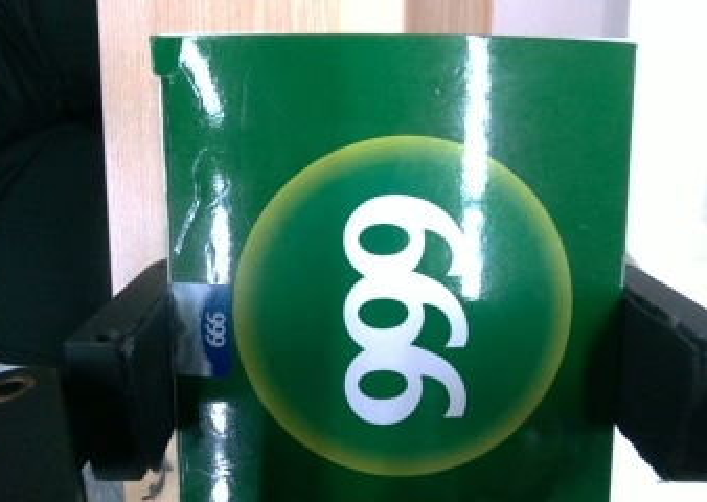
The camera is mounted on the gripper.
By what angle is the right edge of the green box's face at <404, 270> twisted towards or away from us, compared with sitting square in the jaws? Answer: 1° away.
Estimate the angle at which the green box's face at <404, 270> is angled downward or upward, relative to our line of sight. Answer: 9° down.
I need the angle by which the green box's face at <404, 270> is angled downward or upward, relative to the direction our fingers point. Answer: 11° up.
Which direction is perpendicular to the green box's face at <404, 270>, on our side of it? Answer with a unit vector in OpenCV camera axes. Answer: x=0.04, y=0.11, z=-0.99
